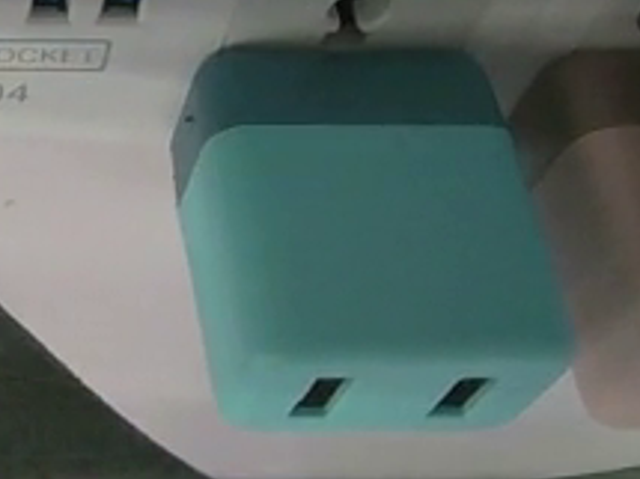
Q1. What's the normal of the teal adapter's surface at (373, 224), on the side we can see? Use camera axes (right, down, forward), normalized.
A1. (0.28, -0.36, -0.89)

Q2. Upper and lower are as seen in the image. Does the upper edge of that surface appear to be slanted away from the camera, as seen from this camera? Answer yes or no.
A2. Yes.

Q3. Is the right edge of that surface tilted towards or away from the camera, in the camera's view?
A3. Away.

